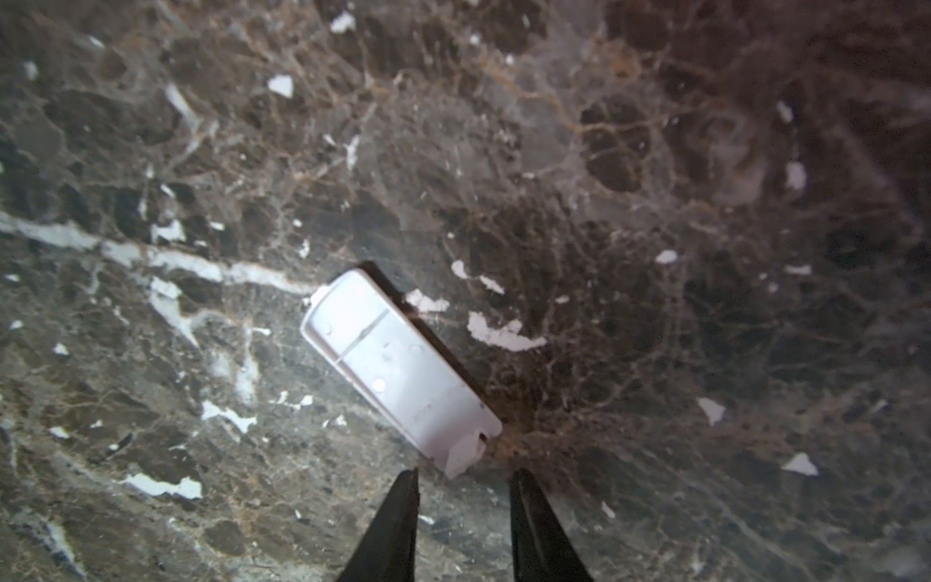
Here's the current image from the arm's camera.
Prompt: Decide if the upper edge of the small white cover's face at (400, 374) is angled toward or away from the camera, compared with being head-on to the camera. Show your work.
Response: Normal (right, down, forward): (-0.12, 0.24, -0.96)
Result: Toward.

